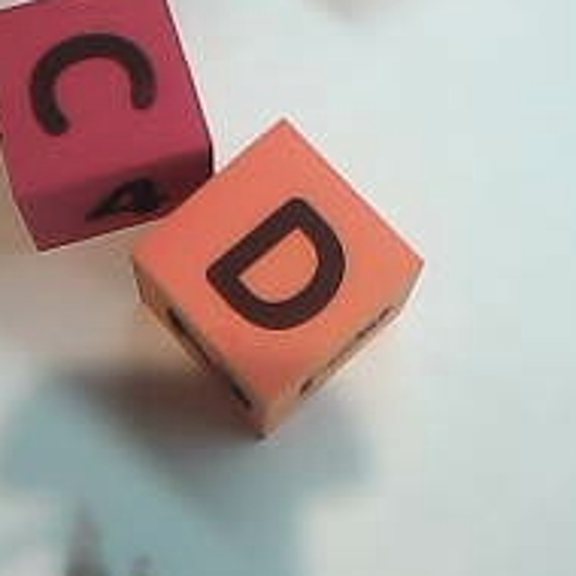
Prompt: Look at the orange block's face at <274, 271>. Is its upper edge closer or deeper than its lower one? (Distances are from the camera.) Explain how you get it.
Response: Normal (right, down, forward): x=0.04, y=-0.22, z=-0.97
Result: deeper

